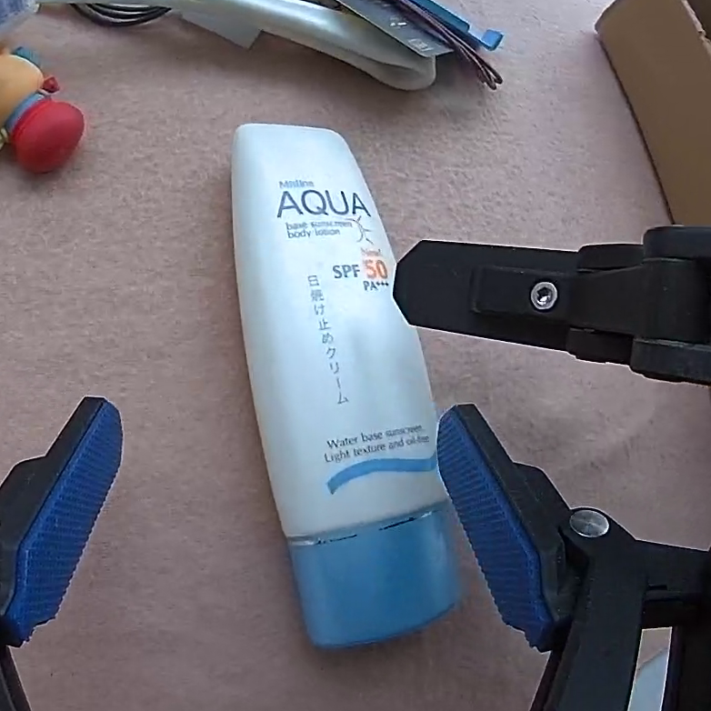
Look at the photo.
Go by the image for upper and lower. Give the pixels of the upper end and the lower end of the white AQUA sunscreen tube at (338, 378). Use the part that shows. (275, 117) and (395, 639)
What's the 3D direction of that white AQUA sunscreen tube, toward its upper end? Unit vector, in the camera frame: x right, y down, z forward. (-0.23, -0.95, 0.22)
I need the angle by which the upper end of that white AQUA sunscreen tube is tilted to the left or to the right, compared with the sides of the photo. 13 deg to the left
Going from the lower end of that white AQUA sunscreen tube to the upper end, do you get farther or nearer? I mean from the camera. Farther
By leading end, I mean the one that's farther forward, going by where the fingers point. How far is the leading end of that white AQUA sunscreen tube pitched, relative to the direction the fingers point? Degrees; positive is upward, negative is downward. 50
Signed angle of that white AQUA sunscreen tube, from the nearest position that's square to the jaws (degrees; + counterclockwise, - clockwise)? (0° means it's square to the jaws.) 14
